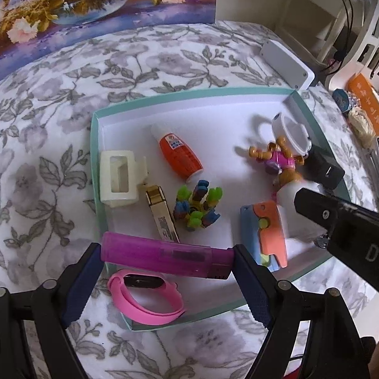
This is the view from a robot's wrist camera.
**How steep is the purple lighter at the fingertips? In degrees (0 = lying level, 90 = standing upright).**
3 degrees

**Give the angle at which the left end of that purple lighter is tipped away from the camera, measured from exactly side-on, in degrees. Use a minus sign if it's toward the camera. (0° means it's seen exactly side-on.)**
-4

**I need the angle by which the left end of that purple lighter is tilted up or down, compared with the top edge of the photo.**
Up by 9 degrees

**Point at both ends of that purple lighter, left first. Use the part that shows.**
(101, 244) and (232, 266)

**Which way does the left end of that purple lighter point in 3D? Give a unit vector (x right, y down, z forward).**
[-0.98, -0.18, -0.12]

